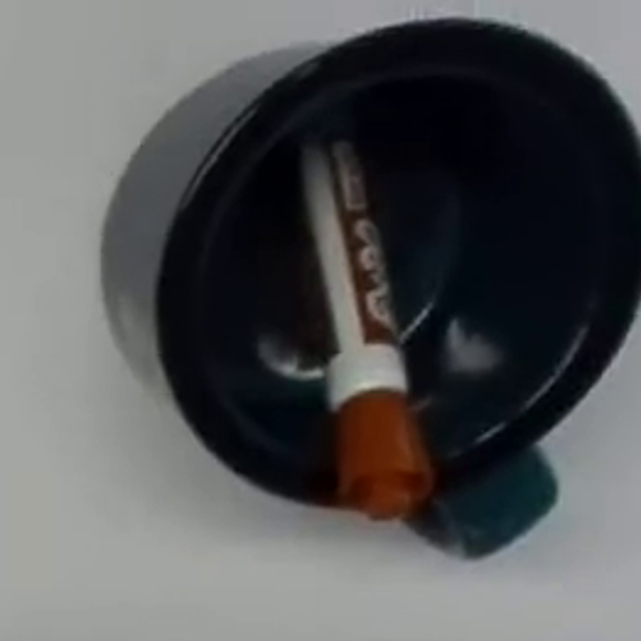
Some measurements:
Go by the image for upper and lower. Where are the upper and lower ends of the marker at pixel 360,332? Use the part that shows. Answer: 333,135 and 387,522
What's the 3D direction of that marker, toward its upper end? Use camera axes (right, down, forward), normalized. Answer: (-0.15, -0.81, 0.56)
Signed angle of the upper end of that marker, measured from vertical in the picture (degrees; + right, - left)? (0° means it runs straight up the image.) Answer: -8
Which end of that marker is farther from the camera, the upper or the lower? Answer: upper
